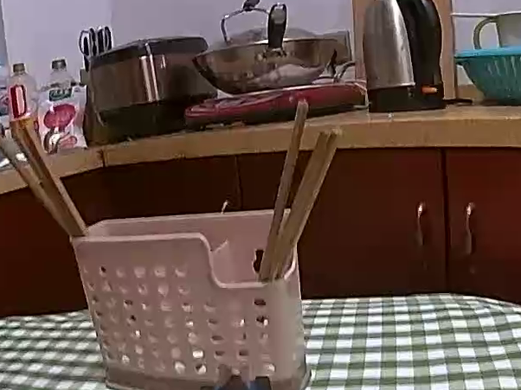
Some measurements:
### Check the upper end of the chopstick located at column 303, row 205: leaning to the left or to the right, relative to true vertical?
right

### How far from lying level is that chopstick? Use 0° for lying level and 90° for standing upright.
54 degrees

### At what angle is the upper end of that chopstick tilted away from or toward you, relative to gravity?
toward by 29 degrees

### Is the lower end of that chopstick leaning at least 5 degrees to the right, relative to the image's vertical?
nope

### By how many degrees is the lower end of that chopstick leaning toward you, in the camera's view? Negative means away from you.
-38

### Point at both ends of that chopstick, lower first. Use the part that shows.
column 271, row 282 and column 333, row 127

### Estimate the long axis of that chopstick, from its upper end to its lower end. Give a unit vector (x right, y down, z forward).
[-0.25, 0.76, 0.61]

